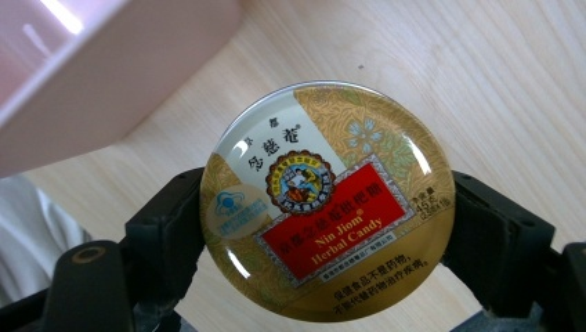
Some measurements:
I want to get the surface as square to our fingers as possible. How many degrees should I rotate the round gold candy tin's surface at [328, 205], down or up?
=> turn it down by 6 degrees
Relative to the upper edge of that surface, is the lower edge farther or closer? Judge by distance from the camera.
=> farther
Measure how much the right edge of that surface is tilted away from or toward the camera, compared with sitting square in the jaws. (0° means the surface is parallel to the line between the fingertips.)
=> toward by 3 degrees
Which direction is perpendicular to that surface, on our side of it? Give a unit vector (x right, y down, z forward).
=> [-0.04, 0.20, -0.98]
